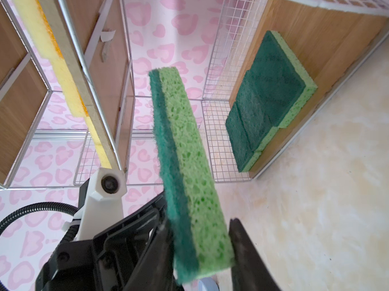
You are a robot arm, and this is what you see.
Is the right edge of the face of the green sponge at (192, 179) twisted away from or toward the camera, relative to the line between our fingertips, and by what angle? 1 degree toward
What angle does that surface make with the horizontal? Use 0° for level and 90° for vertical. 79 degrees
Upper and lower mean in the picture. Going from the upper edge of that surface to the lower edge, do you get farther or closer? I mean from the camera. closer
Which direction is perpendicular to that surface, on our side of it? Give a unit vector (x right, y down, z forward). [-0.03, -0.49, -0.87]
